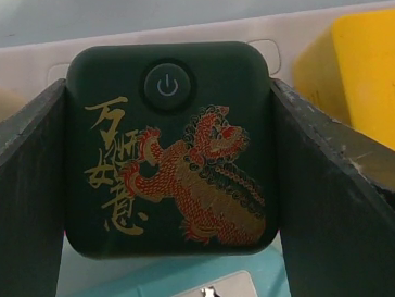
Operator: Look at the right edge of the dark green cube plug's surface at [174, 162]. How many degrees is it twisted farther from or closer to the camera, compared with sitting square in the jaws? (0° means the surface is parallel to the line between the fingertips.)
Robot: closer by 1 degree
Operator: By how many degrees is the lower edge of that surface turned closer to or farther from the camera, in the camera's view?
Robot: farther by 3 degrees
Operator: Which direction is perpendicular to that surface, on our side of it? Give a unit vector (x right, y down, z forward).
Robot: [0.03, 0.03, -1.00]
